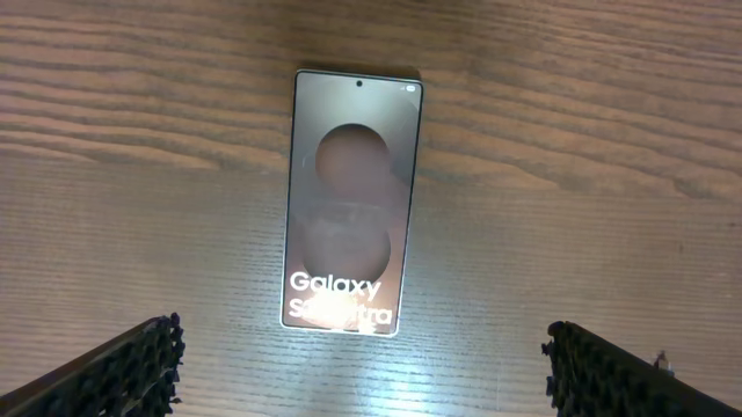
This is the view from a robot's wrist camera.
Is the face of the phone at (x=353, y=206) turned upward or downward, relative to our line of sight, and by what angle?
10° down.
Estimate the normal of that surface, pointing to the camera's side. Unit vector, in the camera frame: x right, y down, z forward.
x=0.02, y=0.18, z=-0.98
